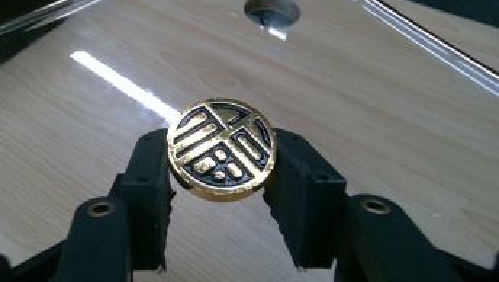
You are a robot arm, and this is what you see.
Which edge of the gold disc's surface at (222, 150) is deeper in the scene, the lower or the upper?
Upper.

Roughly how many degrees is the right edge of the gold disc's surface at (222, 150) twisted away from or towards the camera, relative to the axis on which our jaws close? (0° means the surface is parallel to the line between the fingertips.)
4 degrees towards.

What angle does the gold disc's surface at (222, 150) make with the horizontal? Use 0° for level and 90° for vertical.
3 degrees.

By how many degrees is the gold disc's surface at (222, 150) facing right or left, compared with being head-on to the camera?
2 degrees right.

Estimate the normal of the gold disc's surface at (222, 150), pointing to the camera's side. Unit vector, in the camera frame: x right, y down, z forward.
x=0.10, y=-0.56, z=-0.82

